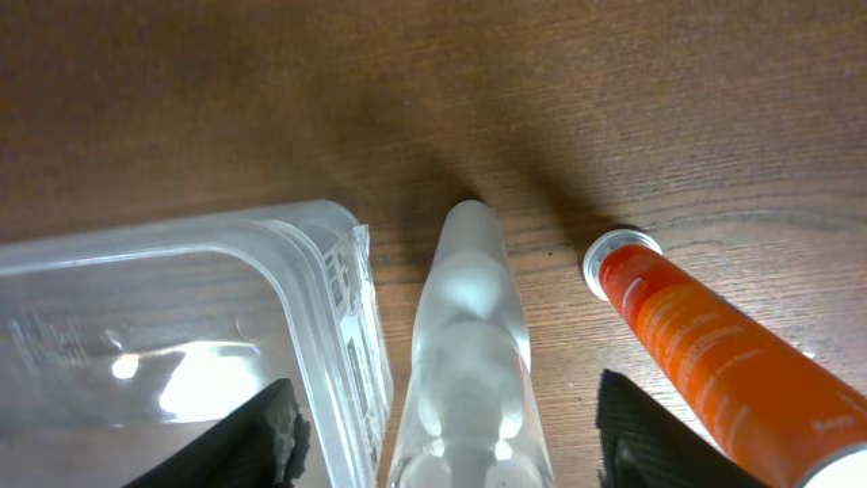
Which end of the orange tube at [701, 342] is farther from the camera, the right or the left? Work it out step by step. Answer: Ends: left [598, 240]; right [848, 485]
Axis, right to left (right, down, forward): (0.10, -0.27, 0.96)
Result: left
